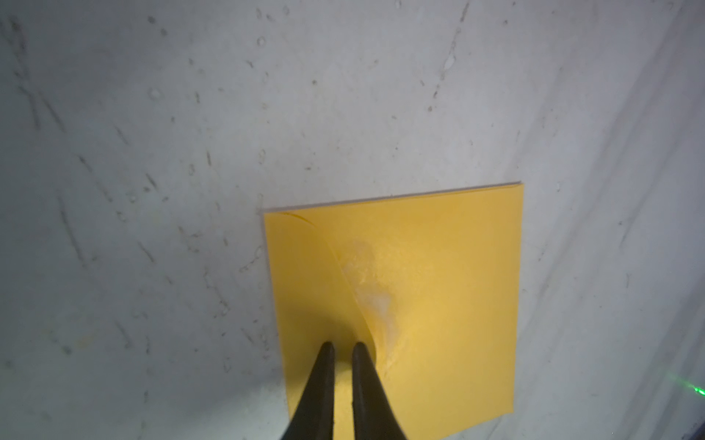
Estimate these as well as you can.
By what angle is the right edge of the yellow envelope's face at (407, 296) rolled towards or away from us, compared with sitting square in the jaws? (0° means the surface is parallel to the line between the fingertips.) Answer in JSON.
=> {"direction": "away", "degrees": 15}
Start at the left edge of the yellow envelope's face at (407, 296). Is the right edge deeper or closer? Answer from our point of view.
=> deeper
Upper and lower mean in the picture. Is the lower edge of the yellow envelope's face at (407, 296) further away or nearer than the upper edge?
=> further away
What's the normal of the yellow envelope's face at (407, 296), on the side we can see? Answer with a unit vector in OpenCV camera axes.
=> x=0.28, y=0.17, z=-0.95
